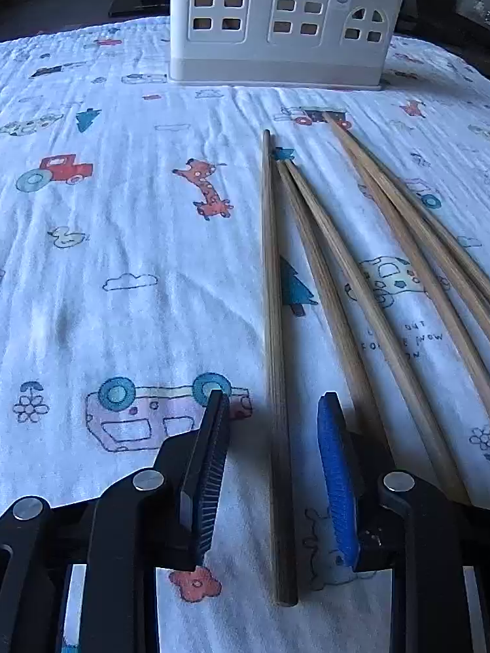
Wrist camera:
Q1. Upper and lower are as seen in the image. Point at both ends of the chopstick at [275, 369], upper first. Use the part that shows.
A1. [264, 130] and [287, 606]

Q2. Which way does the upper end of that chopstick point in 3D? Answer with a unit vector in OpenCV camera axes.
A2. x=0.00, y=-0.84, z=0.54

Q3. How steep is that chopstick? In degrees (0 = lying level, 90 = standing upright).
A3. 2°.

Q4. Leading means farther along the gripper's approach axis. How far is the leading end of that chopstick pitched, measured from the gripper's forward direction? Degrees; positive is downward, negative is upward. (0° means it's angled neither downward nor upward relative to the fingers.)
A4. -39

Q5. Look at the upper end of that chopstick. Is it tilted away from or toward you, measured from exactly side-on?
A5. Away from me.

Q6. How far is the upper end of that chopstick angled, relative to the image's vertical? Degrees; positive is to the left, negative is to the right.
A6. 3

